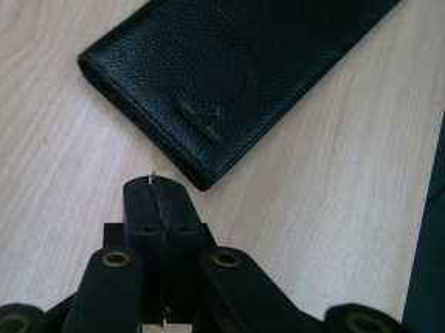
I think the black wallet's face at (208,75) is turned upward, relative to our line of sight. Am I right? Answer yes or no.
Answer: Yes.
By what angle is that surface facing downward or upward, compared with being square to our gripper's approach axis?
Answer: Up by 31°.
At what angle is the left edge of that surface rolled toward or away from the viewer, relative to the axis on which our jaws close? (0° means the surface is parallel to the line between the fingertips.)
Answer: Toward by 4°.
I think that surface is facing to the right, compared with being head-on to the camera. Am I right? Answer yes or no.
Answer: Yes.
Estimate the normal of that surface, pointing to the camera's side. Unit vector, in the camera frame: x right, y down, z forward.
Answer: [0.35, -0.29, -0.89]
